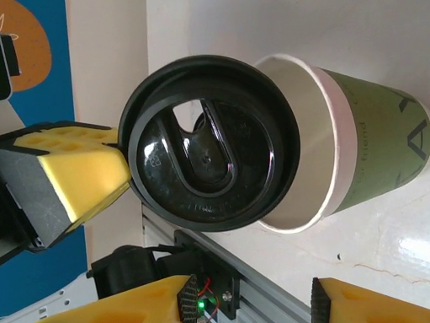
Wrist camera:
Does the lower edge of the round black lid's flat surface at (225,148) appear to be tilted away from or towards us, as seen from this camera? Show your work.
Normal (right, down, forward): x=-0.18, y=0.22, z=-0.96
Result: away
